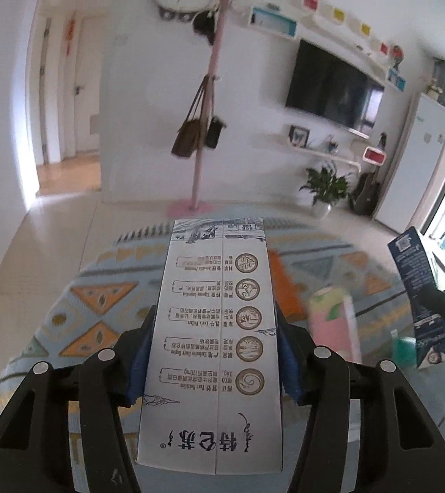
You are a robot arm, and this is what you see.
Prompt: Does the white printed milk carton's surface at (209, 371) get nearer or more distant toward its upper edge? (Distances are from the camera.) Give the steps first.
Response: Normal (right, down, forward): [0.00, -0.69, -0.72]
Result: More distant

